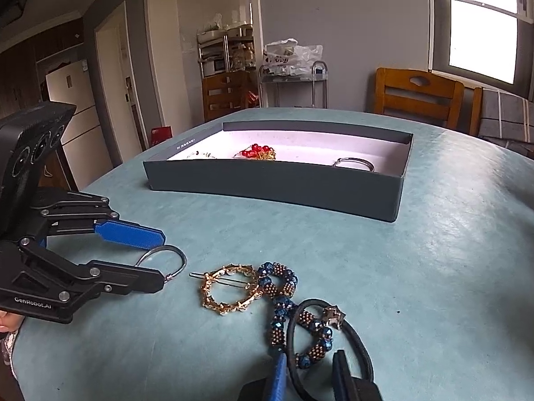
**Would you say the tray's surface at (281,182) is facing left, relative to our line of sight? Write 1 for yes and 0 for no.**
1

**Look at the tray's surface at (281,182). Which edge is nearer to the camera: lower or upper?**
The upper edge

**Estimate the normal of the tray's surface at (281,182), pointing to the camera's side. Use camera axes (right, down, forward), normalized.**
[-0.47, 0.51, -0.73]

